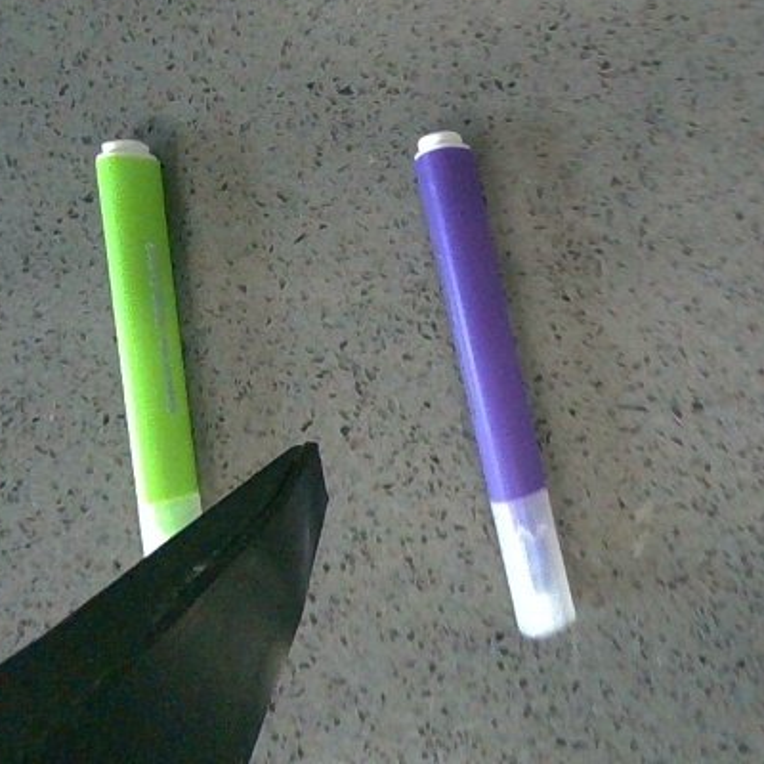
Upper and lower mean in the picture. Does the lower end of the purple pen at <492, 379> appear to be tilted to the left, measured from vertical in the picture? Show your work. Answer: Ends: lower <548, 636>; upper <438, 132>
Result: No
